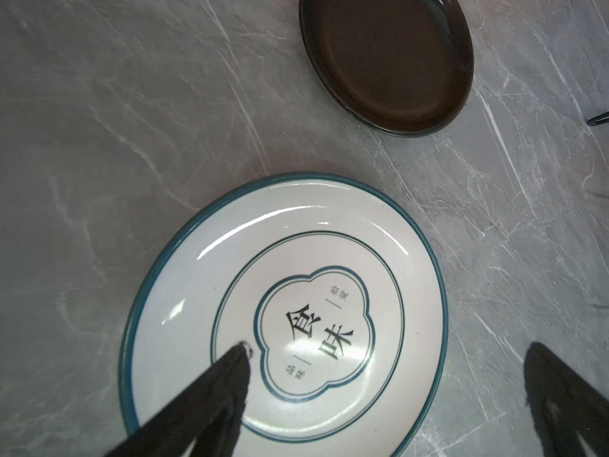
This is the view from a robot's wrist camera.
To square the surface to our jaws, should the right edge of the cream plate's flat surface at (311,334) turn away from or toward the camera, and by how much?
turn it 20 degrees toward the camera
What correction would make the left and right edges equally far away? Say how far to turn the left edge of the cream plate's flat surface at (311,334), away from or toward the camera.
turn it 7 degrees away from the camera
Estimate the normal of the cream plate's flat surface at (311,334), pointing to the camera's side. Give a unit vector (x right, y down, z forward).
x=0.08, y=0.00, z=-1.00
